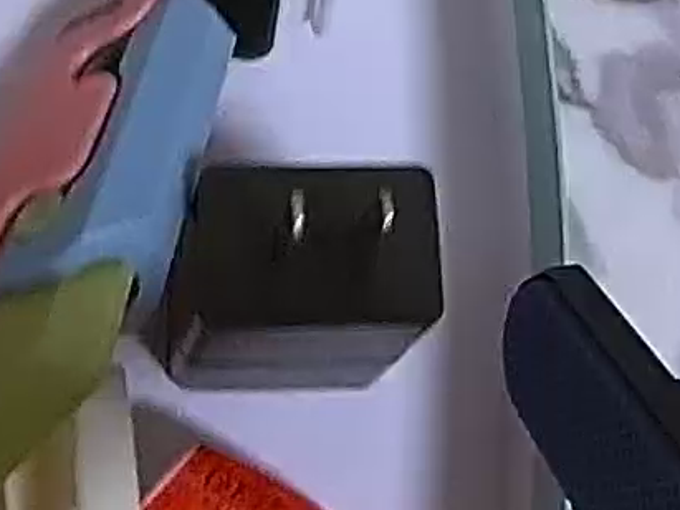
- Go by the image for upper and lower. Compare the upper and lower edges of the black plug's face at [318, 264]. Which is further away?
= Upper
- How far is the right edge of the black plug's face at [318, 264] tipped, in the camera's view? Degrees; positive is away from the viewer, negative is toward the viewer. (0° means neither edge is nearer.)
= 8
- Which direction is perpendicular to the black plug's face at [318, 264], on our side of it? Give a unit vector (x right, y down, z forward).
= (0.15, -0.21, -0.97)
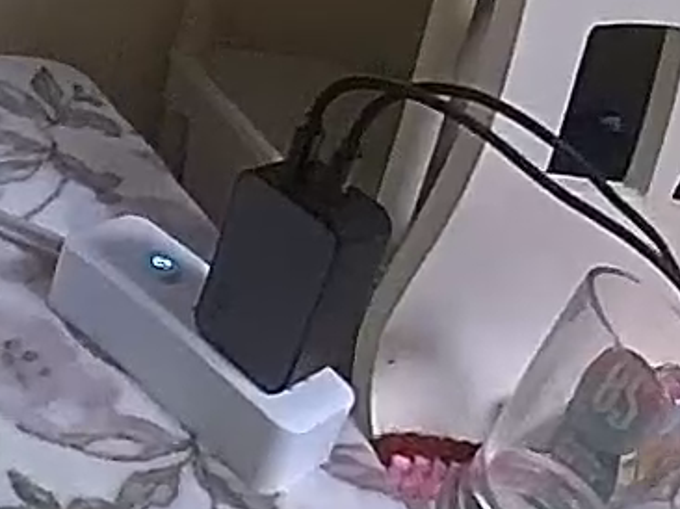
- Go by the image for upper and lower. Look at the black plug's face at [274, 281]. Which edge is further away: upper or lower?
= Lower
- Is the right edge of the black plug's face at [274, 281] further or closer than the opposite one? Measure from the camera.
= Closer
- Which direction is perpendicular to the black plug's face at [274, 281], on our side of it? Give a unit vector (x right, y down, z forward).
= (-0.50, 0.23, -0.84)
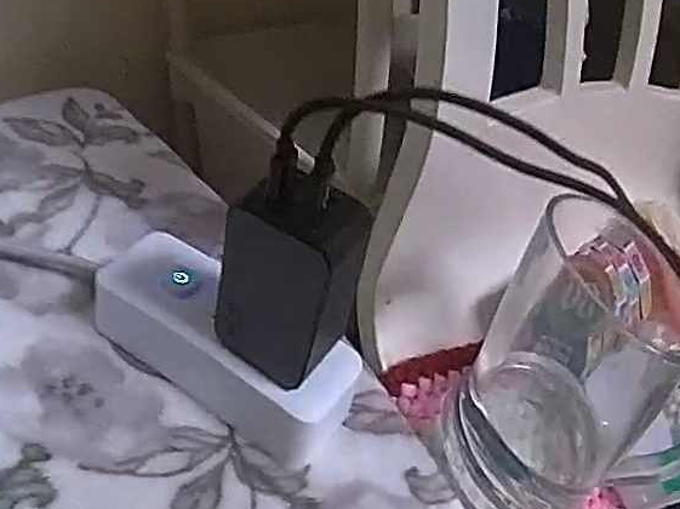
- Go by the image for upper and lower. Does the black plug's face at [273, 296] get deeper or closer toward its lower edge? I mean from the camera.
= Deeper
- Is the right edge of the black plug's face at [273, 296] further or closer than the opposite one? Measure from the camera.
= Closer
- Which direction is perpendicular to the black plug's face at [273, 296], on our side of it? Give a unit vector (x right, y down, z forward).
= (-0.45, 0.46, -0.76)
